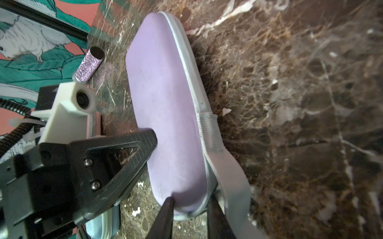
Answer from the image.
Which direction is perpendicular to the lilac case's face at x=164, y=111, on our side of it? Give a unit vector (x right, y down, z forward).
(-0.67, 0.01, -0.74)
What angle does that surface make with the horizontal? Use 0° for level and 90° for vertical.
4°
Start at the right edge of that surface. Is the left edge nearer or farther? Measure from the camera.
farther
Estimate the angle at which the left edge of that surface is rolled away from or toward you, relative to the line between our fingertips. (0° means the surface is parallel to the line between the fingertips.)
away by 42°
